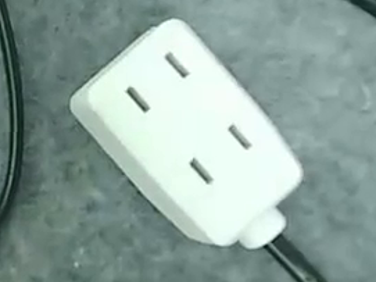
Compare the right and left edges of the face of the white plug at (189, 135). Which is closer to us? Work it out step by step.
Normal (right, down, forward): x=0.38, y=-0.04, z=-0.92
Result: The left edge
